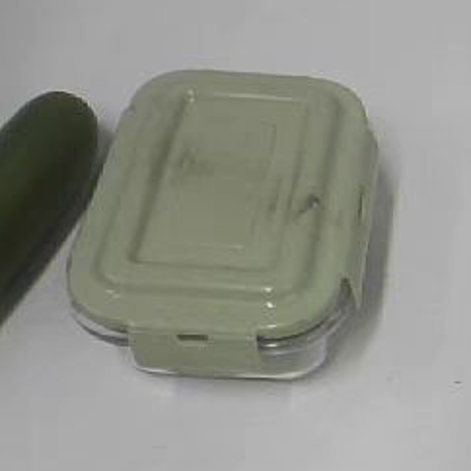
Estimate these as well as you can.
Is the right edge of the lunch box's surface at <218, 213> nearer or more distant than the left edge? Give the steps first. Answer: Normal (right, down, forward): [-0.16, -0.68, -0.72]
Result: Nearer
